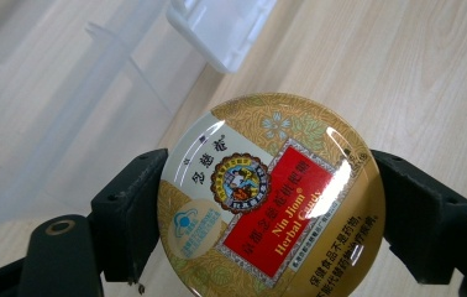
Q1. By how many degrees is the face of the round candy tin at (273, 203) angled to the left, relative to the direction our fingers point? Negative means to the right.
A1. 2

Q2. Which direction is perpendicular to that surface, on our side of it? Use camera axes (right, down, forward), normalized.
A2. x=-0.06, y=-0.07, z=-1.00

